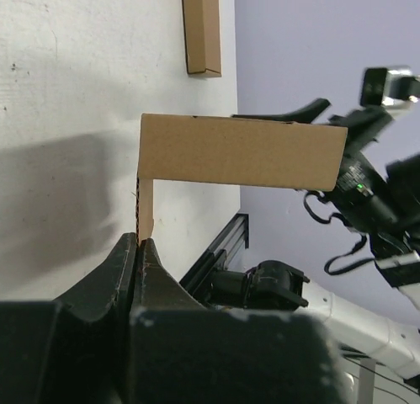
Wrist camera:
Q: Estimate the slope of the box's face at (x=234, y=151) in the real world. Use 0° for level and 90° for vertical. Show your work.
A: Normal (right, down, forward): x=0.08, y=0.14, z=-0.99
Up: x=0.95, y=0.04, z=-0.30
Result: 68 deg
